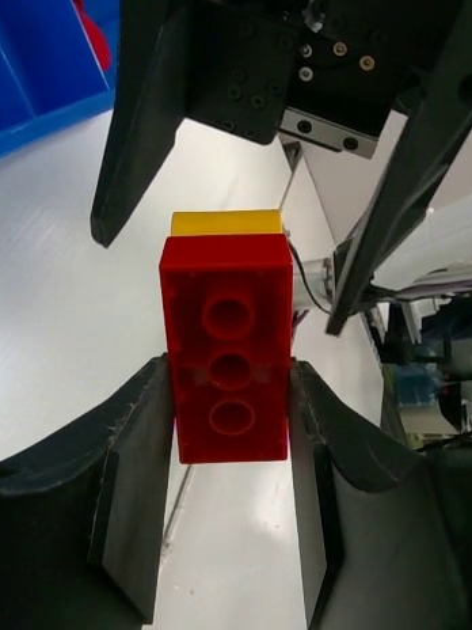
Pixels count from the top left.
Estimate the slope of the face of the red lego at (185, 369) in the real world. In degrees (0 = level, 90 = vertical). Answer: 69°
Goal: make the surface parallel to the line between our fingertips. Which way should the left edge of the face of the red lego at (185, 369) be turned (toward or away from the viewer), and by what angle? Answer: Turn it 2° away from the viewer
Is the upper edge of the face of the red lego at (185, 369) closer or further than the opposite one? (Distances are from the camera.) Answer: Closer
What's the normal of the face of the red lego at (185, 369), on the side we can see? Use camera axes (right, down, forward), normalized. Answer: (0.00, 0.46, -0.89)
